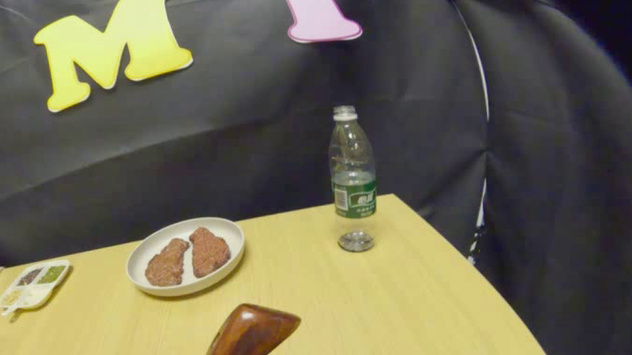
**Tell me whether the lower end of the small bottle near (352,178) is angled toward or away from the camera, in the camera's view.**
Away

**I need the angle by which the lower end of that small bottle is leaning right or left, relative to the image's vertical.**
3 degrees right

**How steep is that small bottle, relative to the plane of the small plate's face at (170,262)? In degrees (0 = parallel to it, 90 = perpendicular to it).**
74 degrees

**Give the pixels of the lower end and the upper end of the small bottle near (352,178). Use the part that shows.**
(353,251) and (344,105)

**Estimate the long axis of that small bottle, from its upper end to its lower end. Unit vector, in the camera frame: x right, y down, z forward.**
x=0.07, y=0.98, z=0.17

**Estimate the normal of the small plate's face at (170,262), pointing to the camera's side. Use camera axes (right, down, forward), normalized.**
x=-0.12, y=-0.89, z=-0.44

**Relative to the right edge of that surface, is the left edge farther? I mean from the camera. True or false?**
True

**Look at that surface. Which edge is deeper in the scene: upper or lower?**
Upper

